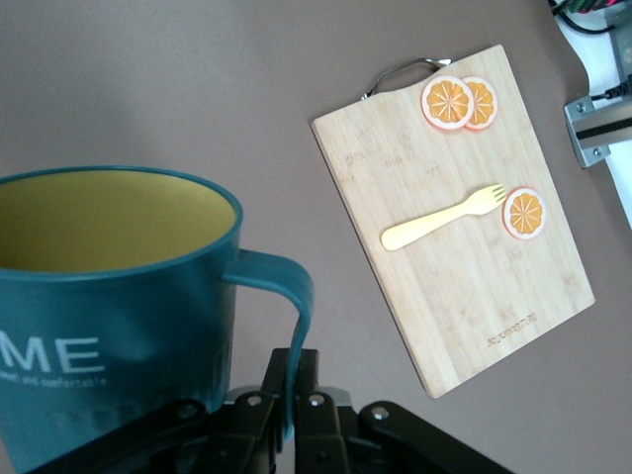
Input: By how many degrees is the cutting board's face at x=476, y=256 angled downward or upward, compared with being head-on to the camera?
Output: 5° down
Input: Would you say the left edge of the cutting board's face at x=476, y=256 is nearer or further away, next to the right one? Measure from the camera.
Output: nearer
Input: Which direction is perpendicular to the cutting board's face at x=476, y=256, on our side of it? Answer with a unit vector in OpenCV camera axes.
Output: [0.20, 0.03, -0.98]
